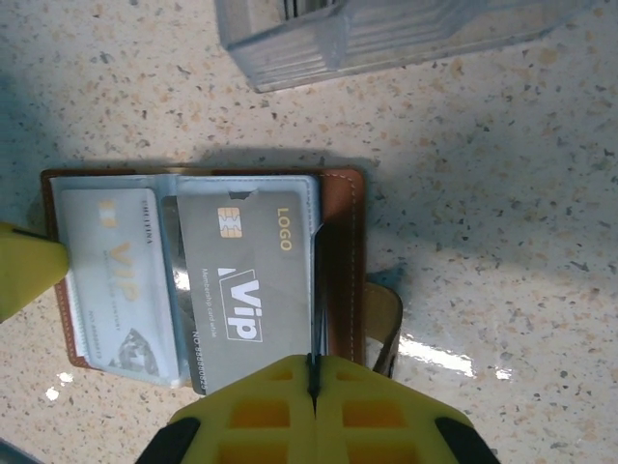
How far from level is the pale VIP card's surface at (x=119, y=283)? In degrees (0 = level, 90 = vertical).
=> 2°
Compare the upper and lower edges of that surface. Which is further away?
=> Lower
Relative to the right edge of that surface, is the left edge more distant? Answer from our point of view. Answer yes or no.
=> Yes
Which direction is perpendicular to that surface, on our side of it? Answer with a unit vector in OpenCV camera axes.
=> [-0.36, 0.21, -0.91]
